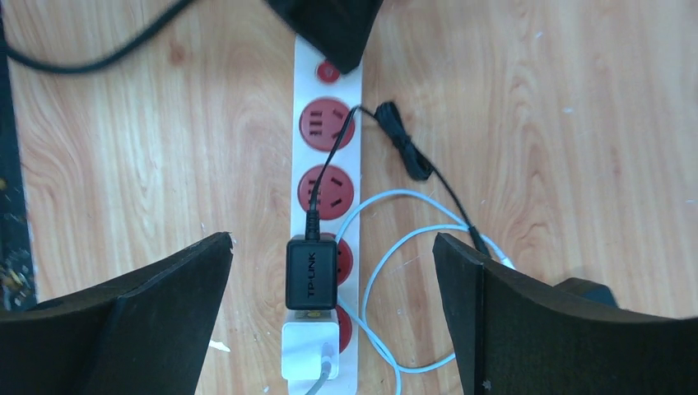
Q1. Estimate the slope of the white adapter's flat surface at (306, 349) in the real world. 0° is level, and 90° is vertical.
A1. 1 degree

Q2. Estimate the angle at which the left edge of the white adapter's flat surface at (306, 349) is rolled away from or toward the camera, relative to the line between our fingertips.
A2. toward the camera by 5 degrees

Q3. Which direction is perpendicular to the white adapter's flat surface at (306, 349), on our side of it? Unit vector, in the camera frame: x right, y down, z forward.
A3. (0.10, -0.03, -0.99)

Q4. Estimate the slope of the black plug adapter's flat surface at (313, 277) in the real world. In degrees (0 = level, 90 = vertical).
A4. 3 degrees

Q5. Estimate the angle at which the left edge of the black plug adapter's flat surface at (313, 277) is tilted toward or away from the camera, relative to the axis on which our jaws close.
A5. toward the camera by 2 degrees

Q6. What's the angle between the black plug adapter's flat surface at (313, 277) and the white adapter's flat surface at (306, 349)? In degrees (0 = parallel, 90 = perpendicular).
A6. 3 degrees

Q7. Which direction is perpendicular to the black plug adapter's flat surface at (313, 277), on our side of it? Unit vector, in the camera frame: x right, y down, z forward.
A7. (0.05, -0.06, -1.00)

